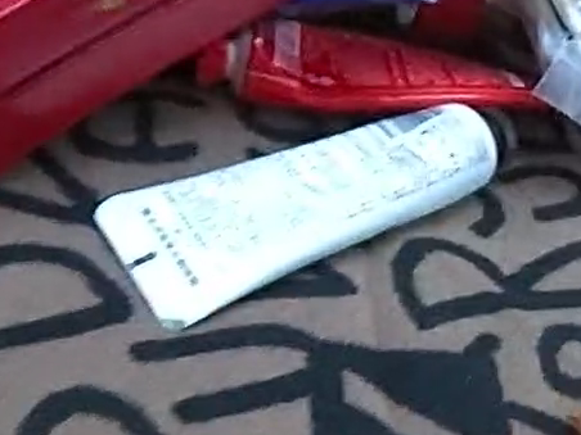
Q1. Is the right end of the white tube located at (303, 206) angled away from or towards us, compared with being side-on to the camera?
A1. away from us

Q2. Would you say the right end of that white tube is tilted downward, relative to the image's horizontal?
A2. no

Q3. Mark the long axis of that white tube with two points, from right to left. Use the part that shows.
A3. (492, 134) and (117, 282)

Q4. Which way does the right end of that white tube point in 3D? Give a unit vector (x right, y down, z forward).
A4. (0.84, -0.33, 0.42)

